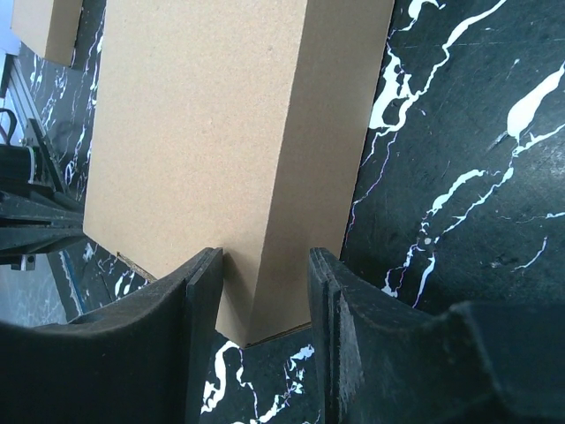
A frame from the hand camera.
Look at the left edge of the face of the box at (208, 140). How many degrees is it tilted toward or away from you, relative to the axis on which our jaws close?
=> Away from me by 41 degrees.
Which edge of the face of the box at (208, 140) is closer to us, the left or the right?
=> The right edge.
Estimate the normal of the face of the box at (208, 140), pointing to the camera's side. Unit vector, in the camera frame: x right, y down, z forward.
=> x=-0.64, y=-0.01, z=-0.77
